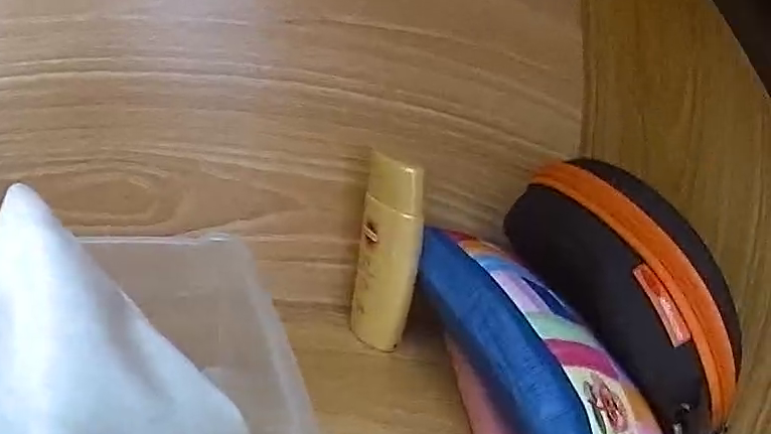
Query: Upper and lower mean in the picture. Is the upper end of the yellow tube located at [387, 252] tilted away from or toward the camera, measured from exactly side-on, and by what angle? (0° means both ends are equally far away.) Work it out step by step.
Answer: Ends: upper [396, 155]; lower [371, 349]
Axis, lower to upper (right, down, forward): x=0.18, y=-0.95, z=-0.25
Result: toward by 18°
